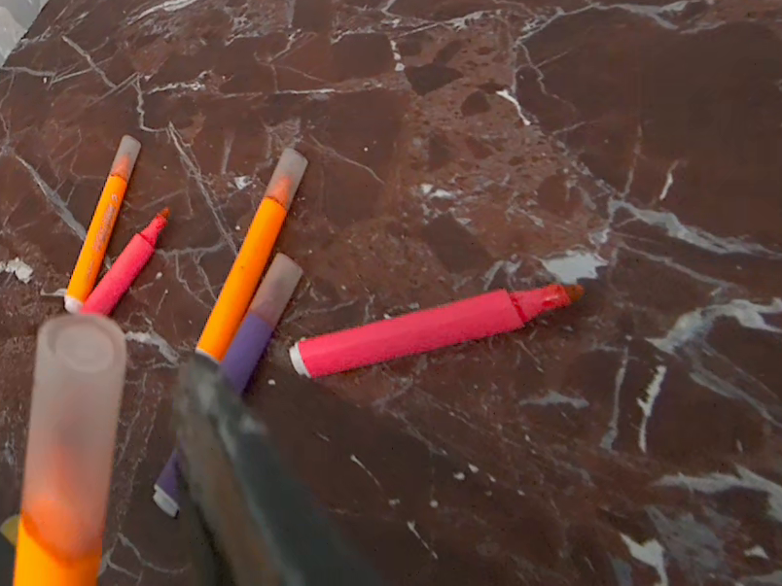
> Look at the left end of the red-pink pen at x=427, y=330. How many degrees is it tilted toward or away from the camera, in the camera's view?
Away by 4 degrees.
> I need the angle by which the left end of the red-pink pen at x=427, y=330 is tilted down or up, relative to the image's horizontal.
Down by 14 degrees.
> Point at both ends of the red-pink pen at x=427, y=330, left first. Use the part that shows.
x=293, y=365 and x=582, y=290
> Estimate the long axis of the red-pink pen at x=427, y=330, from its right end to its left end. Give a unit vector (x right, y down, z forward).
(-0.93, 0.35, 0.10)
